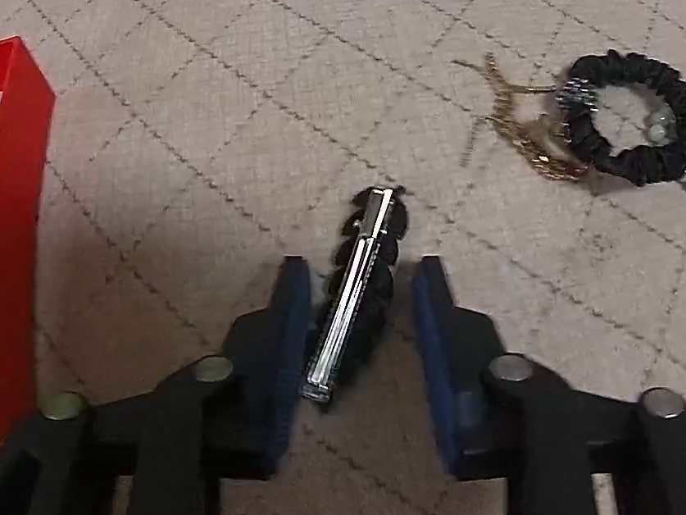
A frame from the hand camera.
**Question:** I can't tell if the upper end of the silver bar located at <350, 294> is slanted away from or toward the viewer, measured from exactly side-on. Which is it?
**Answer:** away from the viewer

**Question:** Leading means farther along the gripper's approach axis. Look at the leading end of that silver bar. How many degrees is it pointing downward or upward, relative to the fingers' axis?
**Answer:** upward by 42°

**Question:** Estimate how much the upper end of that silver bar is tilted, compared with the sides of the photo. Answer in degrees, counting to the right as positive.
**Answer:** 19

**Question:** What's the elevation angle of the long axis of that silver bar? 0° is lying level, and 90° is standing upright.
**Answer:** 0°

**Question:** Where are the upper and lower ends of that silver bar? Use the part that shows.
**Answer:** <387, 186> and <312, 400>

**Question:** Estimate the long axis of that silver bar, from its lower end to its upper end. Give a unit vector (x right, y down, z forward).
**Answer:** [0.32, -0.89, 0.31]

